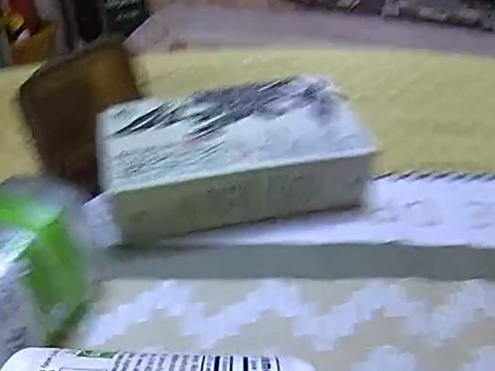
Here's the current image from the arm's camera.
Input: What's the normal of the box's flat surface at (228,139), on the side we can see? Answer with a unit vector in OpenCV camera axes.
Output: [-0.02, -0.77, -0.64]
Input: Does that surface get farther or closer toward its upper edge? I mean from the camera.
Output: Farther.
